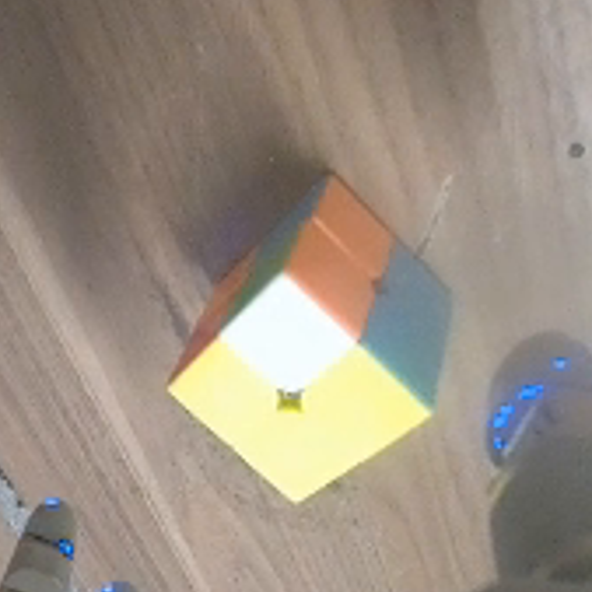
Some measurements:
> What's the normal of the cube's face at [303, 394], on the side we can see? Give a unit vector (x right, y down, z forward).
x=-0.23, y=0.49, z=-0.84
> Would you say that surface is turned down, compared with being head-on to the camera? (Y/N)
Y
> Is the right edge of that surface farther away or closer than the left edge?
closer
